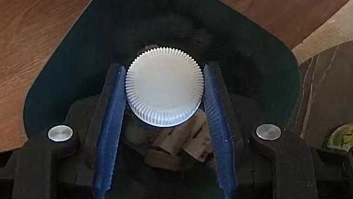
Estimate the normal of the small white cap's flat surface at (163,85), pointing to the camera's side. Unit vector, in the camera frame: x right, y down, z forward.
(0.13, -0.27, -0.95)
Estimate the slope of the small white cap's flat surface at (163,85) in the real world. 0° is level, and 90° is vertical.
15°.
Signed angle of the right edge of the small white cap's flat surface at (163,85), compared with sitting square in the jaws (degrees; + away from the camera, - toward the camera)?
5
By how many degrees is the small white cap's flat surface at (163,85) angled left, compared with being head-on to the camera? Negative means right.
-5
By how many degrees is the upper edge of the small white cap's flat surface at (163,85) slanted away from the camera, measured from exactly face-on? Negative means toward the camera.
18
